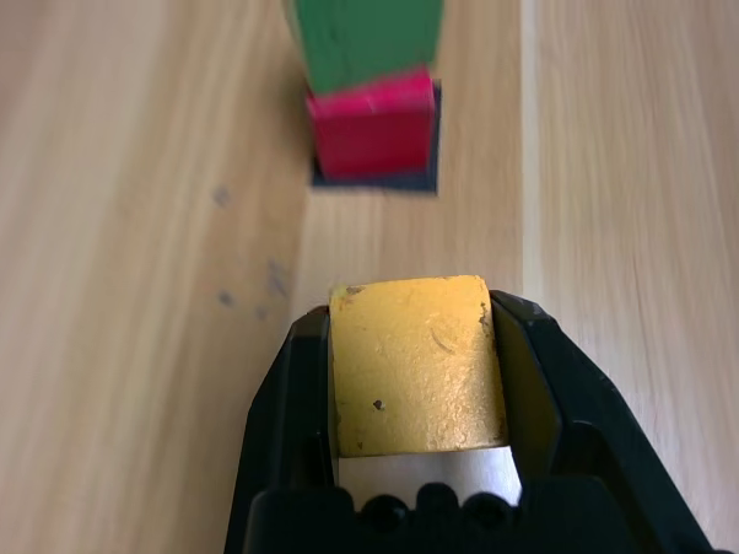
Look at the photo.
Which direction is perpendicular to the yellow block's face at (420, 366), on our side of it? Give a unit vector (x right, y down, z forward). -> (-0.07, -0.35, -0.93)
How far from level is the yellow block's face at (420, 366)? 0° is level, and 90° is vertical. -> 4°
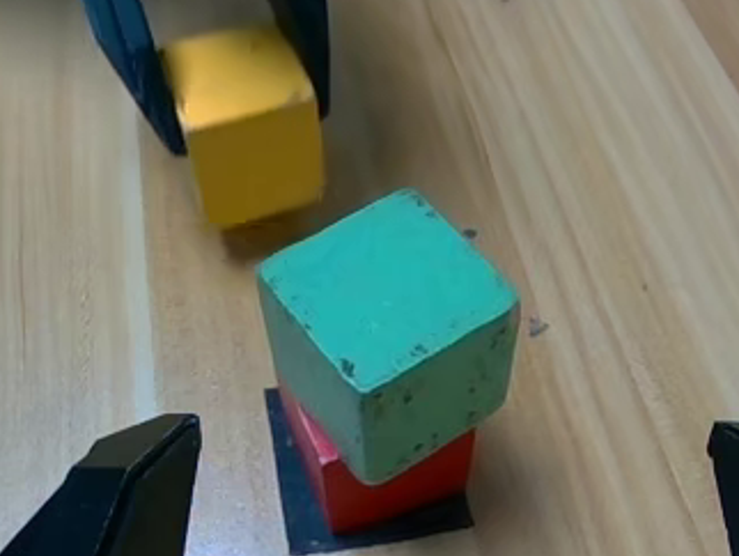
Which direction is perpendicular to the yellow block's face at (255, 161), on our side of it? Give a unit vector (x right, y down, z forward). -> (0.36, 0.63, -0.69)
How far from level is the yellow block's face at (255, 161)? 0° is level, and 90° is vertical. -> 85°
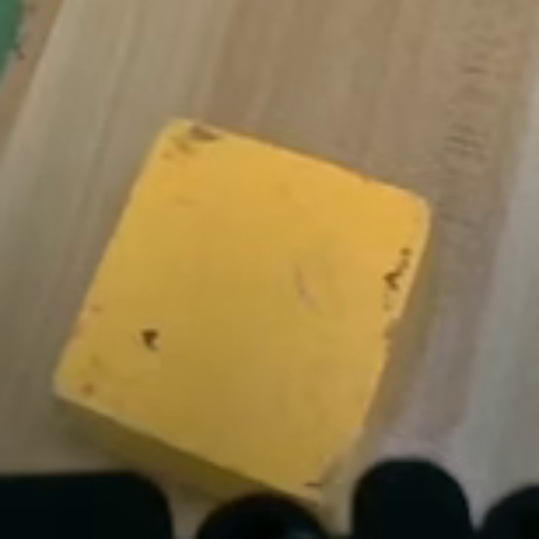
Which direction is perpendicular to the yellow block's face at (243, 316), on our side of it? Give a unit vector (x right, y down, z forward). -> (-0.10, -0.30, -0.95)
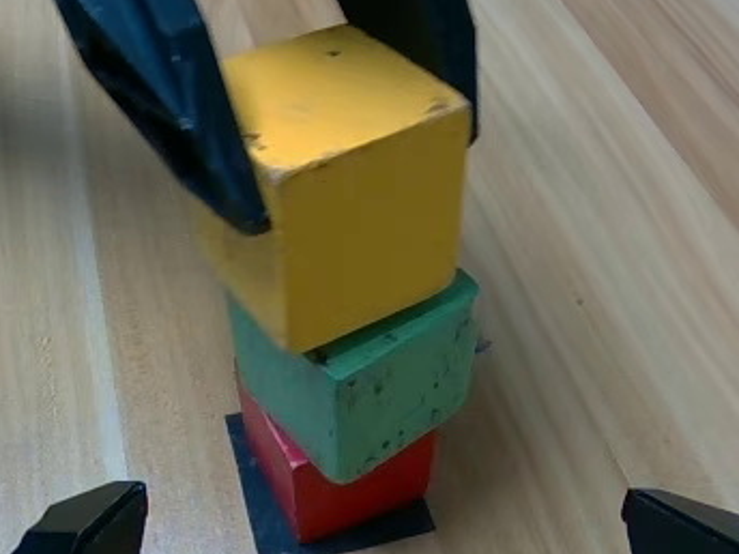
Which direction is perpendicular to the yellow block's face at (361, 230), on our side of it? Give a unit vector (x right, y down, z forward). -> (0.51, 0.42, -0.75)
